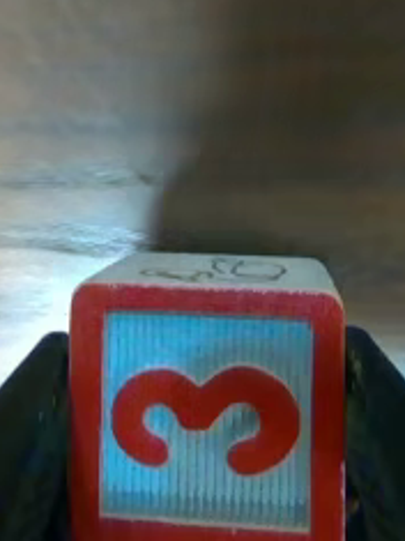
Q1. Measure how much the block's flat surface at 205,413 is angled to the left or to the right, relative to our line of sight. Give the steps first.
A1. Normal (right, down, forward): x=-0.08, y=0.10, z=-0.99
Result: left by 5 degrees

